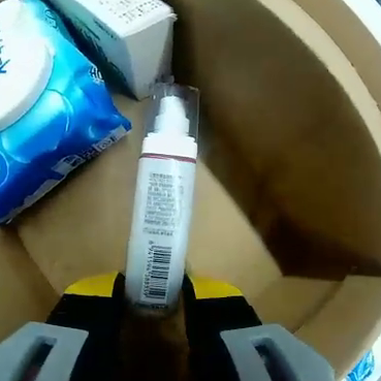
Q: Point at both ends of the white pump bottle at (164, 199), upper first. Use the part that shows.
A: (176, 84) and (149, 314)
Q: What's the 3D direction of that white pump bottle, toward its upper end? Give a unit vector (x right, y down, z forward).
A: (0.09, -0.99, 0.14)
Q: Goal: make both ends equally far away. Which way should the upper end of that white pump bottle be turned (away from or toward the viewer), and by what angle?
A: turn it 6 degrees toward the viewer
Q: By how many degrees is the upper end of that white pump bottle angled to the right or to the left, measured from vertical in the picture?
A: 7 degrees right
